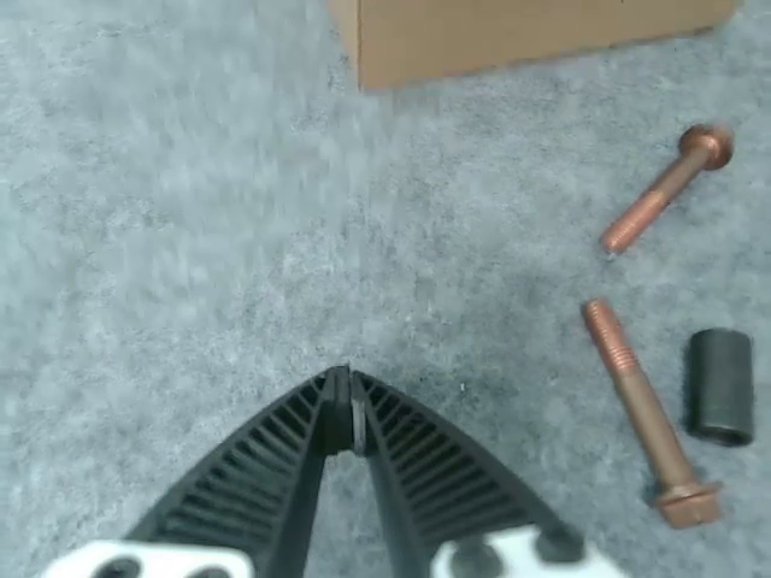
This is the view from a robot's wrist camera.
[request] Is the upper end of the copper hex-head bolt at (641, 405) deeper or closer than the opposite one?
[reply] deeper
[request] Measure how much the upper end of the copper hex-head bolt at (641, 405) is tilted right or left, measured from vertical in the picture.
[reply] 25 degrees left
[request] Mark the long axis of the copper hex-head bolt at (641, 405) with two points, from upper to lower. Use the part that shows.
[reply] (592, 300) and (696, 525)
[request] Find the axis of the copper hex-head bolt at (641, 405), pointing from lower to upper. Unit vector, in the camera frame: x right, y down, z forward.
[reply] (-0.20, -0.83, 0.51)
